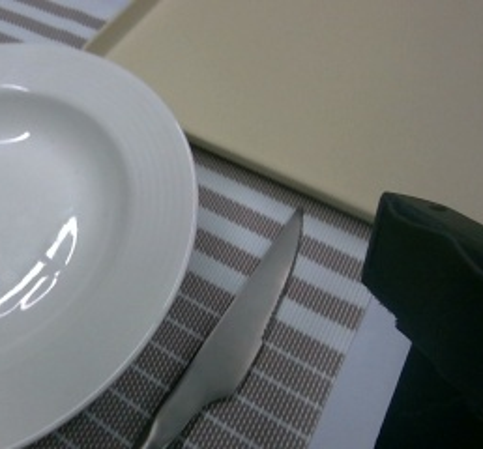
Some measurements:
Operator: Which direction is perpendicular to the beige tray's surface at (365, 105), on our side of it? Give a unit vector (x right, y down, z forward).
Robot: (0.12, -0.49, -0.86)
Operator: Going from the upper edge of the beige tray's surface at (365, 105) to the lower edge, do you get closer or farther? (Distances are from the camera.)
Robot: closer
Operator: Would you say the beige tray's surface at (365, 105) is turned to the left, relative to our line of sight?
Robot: no
